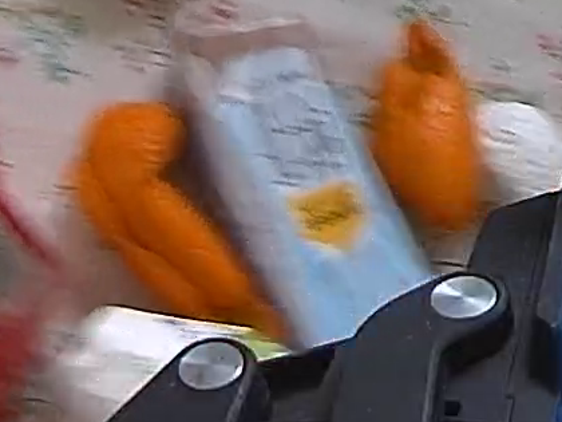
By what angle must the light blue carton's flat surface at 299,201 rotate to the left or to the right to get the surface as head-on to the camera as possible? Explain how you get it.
Normal (right, down, forward): [0.31, -0.33, -0.89]
Result: Turn it to the left by 20°
